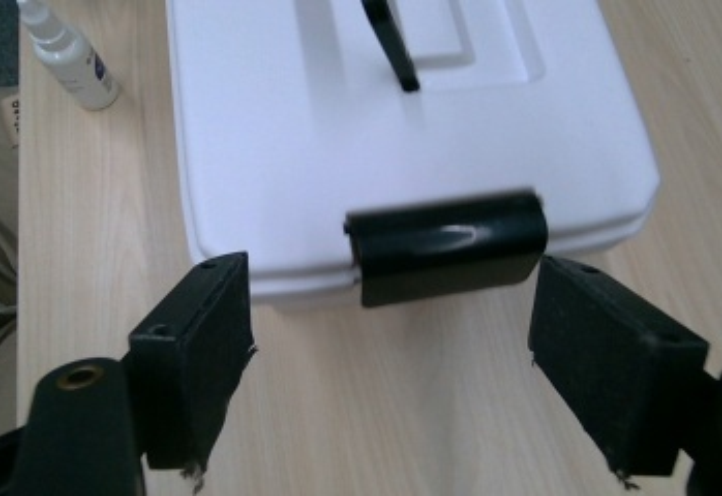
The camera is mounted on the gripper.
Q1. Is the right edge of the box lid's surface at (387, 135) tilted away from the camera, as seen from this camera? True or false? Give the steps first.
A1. Normal (right, down, forward): x=0.08, y=-0.27, z=-0.96
Result: true

